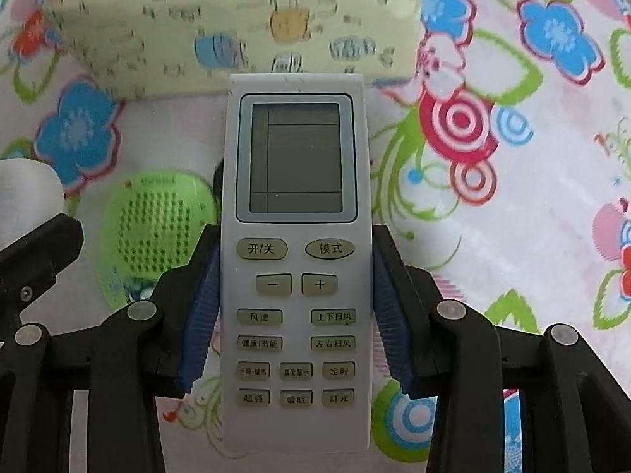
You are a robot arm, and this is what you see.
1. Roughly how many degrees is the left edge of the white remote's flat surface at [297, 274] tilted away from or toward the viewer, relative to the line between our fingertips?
1° away from the viewer
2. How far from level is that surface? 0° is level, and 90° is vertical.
8°
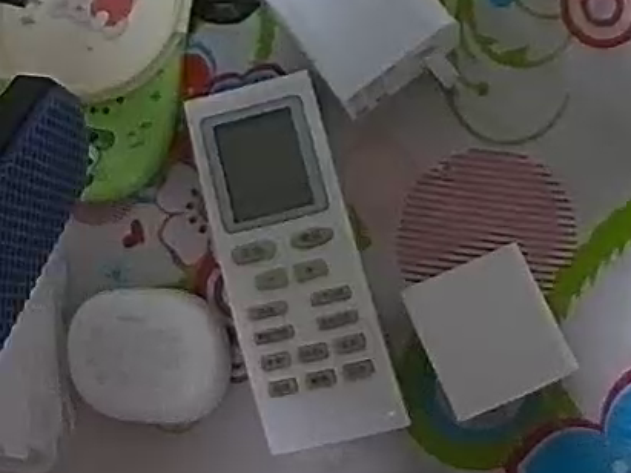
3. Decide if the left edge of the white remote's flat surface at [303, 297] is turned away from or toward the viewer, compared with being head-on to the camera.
away from the viewer
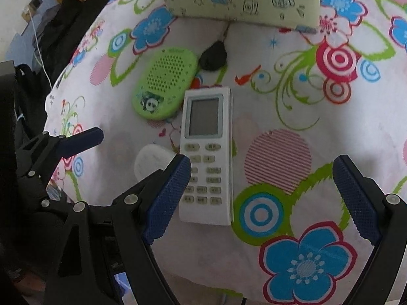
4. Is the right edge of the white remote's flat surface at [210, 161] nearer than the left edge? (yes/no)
yes
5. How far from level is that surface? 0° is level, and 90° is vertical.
0°
